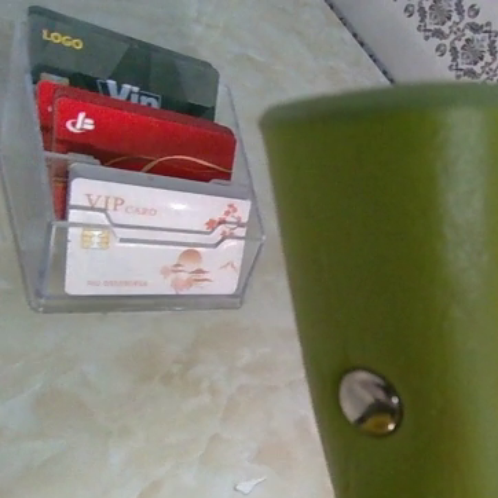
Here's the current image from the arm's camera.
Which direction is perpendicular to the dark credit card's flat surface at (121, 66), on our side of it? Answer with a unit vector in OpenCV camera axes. [0.50, 0.11, -0.86]
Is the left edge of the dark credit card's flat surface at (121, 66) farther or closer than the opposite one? Closer
